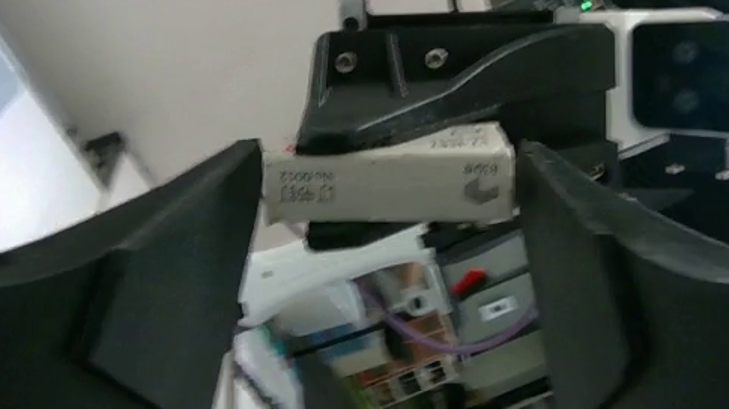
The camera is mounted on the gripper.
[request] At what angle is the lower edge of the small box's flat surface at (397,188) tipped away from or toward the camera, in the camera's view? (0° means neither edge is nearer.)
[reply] Away by 15°.
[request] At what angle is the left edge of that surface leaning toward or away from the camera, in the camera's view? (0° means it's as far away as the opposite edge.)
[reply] Toward by 4°.
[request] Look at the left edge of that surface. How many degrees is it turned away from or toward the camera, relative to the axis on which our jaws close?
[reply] Toward by 5°.
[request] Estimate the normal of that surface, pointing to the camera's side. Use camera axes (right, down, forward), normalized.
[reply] x=0.02, y=0.29, z=-0.96
